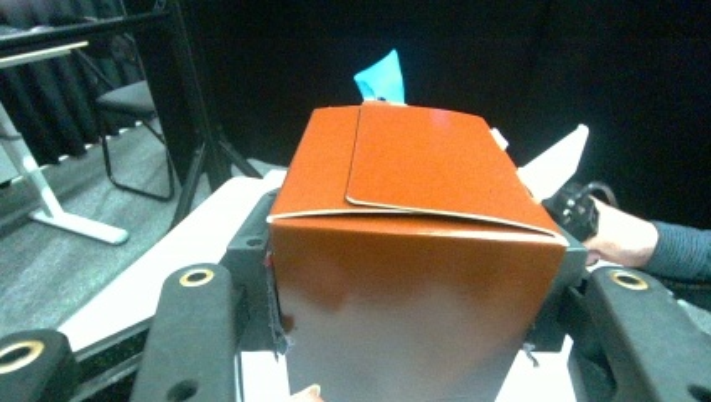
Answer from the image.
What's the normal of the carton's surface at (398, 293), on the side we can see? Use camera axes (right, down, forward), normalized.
[-0.03, 0.48, -0.88]

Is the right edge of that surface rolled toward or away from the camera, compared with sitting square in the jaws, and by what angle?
Toward by 2 degrees.

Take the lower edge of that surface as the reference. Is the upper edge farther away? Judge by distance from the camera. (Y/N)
N

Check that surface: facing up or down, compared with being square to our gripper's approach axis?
Down.

